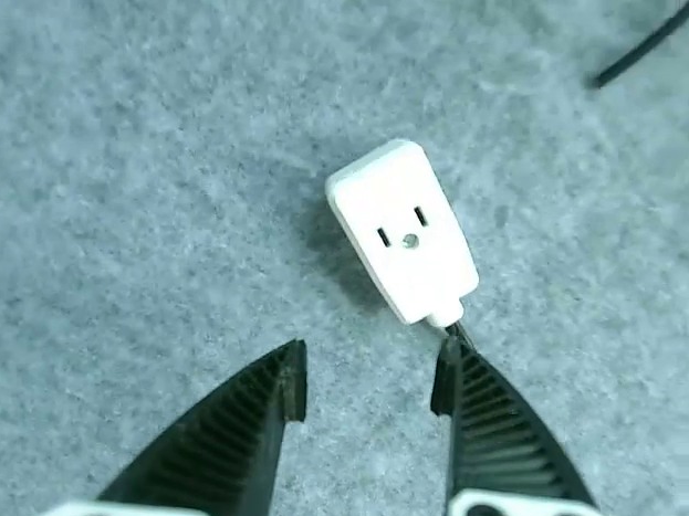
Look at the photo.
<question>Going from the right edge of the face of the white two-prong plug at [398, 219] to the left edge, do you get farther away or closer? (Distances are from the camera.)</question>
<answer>closer</answer>
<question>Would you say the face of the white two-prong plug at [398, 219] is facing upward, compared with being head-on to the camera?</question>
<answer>no</answer>
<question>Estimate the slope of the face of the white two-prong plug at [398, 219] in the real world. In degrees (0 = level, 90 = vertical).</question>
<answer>5°</answer>
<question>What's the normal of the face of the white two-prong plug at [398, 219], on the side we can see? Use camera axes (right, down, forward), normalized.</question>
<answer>[0.12, 0.25, -0.96]</answer>
